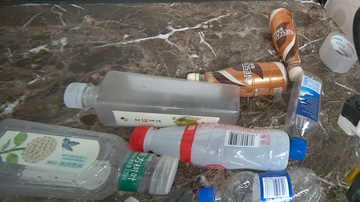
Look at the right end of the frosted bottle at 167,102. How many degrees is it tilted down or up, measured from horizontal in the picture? 2 deg down.
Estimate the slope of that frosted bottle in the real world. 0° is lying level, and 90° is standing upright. 1 deg.
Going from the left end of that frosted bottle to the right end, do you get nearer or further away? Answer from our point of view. Nearer.
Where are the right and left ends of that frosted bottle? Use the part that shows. 239,105 and 63,98
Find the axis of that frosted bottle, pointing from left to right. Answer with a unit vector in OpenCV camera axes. [0.99, 0.06, -0.09]
